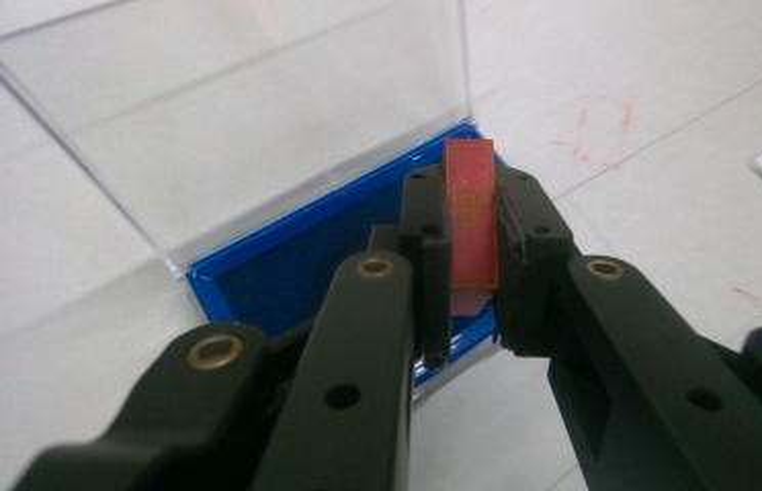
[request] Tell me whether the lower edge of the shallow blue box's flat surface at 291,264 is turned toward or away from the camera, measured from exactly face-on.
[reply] Toward
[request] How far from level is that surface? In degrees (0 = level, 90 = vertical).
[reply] 1°
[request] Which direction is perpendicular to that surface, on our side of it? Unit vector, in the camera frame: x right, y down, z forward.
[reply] x=-0.01, y=-0.40, z=-0.92
